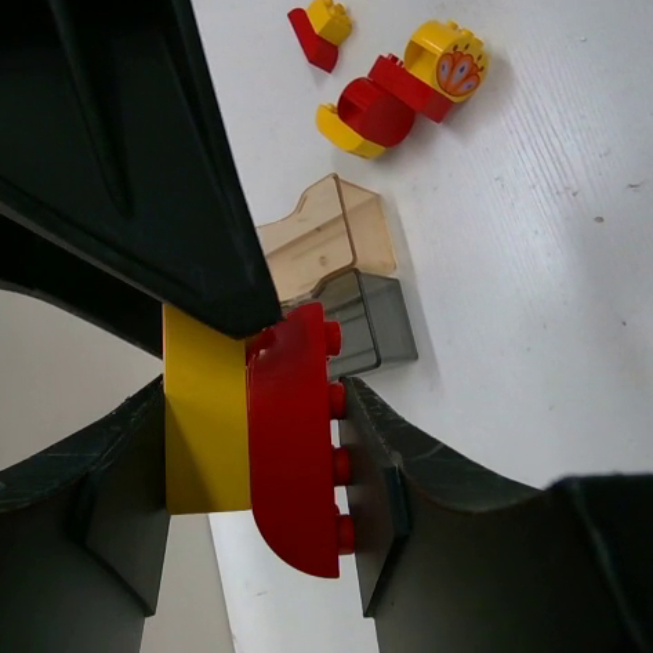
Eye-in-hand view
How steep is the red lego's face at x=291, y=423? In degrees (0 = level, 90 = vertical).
46°
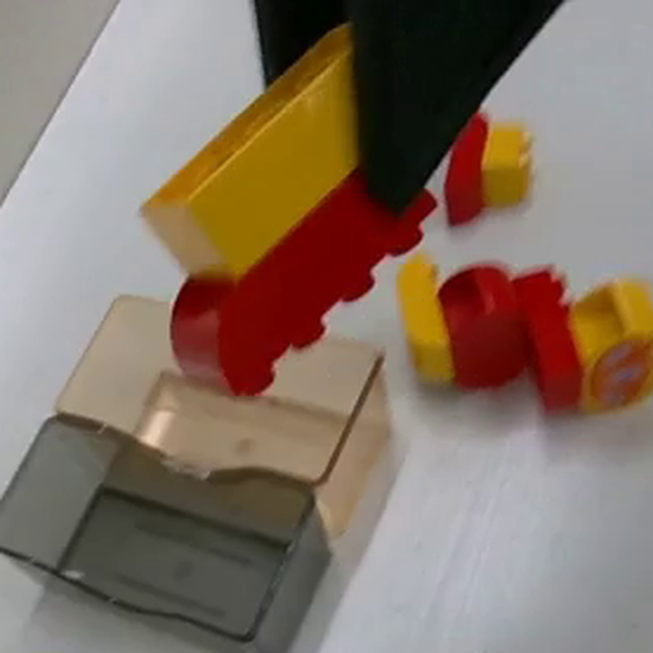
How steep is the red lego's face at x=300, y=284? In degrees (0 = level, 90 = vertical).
65°
